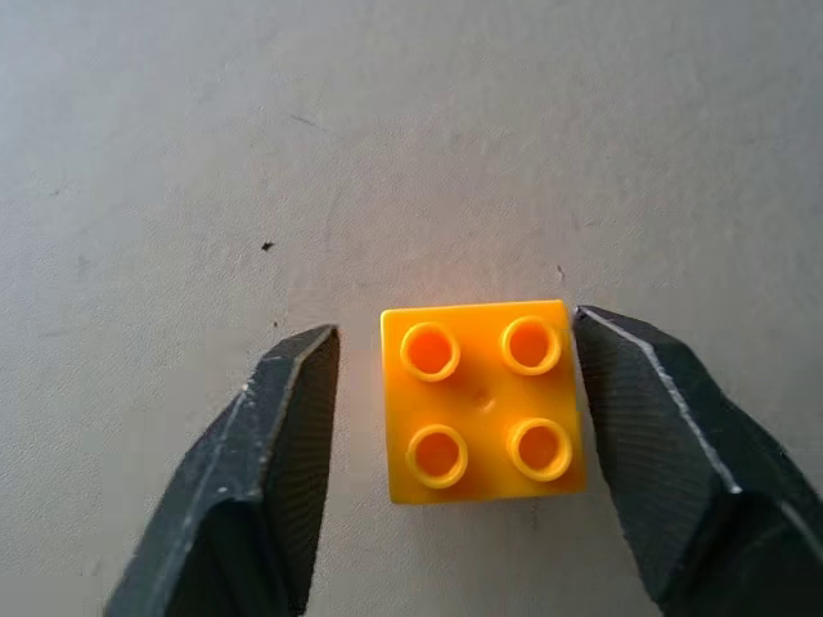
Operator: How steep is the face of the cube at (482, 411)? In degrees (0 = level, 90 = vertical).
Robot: 6 degrees.
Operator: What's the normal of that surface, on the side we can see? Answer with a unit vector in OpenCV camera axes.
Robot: (-0.01, -0.18, -0.98)
